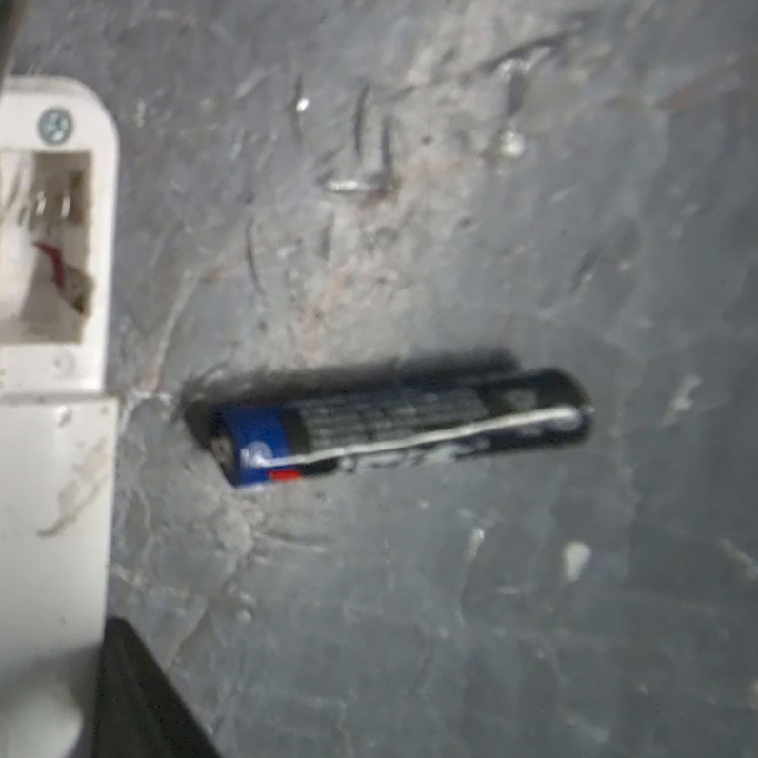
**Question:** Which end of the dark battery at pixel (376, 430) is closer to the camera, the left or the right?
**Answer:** The left end

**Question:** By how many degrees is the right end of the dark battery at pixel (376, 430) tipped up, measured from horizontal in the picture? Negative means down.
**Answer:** 7

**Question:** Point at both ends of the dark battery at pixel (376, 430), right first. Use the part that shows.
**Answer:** (591, 403) and (210, 451)

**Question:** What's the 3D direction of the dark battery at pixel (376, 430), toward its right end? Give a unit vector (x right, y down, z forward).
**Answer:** [0.82, -0.15, 0.55]

